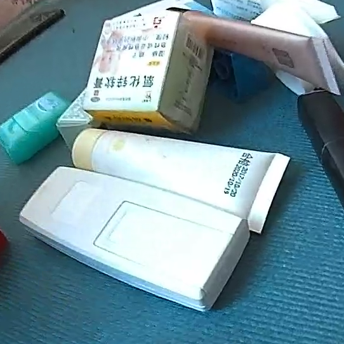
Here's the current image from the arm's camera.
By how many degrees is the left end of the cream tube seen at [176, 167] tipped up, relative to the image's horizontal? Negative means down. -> 14
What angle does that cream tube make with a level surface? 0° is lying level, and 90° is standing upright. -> 6°
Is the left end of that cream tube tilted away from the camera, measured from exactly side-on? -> Yep
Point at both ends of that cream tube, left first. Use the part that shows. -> [73, 143] and [279, 195]
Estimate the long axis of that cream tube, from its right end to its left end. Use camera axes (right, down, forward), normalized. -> x=-0.86, y=-0.23, z=0.45
